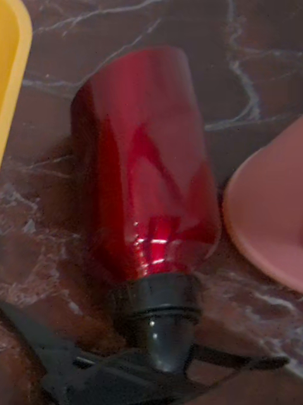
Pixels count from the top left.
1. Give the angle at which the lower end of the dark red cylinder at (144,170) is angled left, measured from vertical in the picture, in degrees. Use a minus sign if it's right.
-9
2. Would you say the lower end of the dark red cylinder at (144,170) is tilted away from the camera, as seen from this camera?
no
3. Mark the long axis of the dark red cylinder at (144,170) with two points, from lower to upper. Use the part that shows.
(162,279) and (125,55)
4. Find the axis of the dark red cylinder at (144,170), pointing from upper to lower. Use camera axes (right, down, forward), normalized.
[0.21, 0.85, -0.48]
